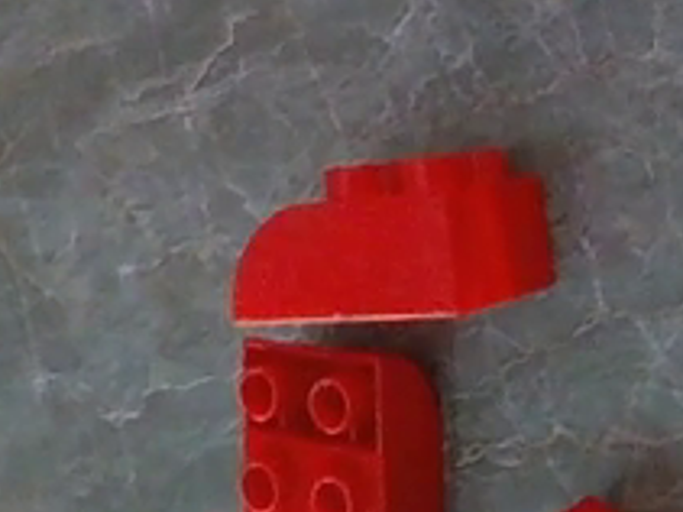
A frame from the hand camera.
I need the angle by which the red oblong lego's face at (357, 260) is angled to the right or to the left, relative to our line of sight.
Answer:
to the left by 36°
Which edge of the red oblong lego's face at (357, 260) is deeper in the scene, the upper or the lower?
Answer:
the lower edge
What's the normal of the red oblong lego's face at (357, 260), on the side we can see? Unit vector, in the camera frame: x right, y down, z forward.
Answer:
(-0.59, 0.11, -0.80)
